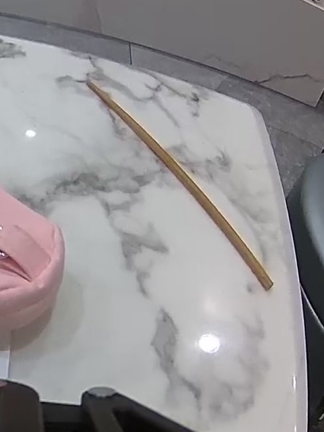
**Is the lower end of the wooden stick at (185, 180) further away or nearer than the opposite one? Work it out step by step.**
Ends: lower (271, 287); upper (88, 81)
Axis, upper to lower (right, down, forward): (0.62, 0.71, -0.34)
Result: nearer

